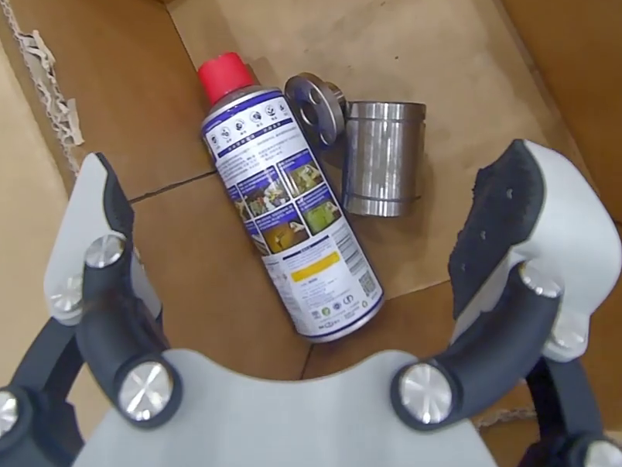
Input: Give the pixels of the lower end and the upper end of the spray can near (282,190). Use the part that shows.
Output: (352,333) and (217,56)
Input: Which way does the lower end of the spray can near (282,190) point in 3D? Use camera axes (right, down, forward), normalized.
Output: [0.44, 0.88, 0.16]
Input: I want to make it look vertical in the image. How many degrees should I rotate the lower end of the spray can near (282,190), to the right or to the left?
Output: turn it to the left by 26°
